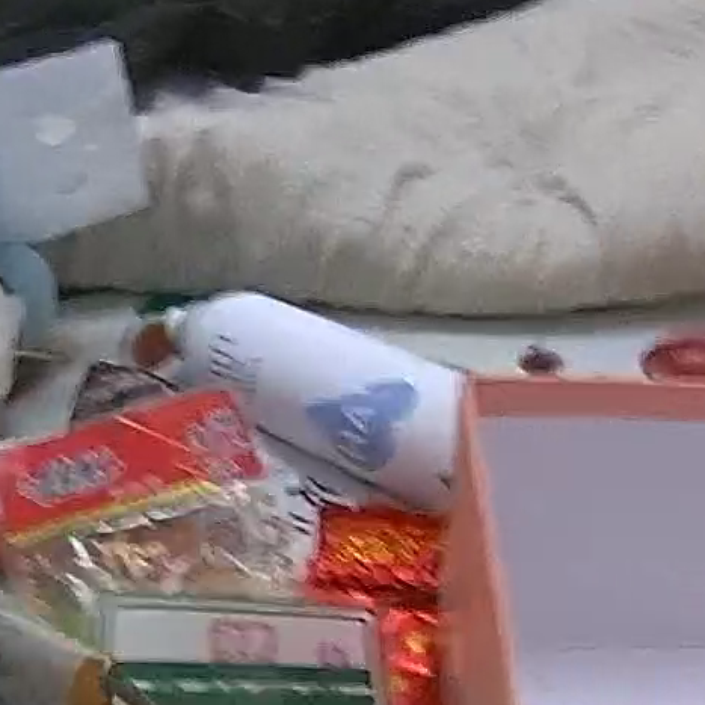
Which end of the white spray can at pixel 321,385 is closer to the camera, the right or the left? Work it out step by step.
Ends: left 170,306; right 469,468
Axis, right to left (right, down, forward): x=-0.76, y=-0.38, z=0.53
Result: the right end
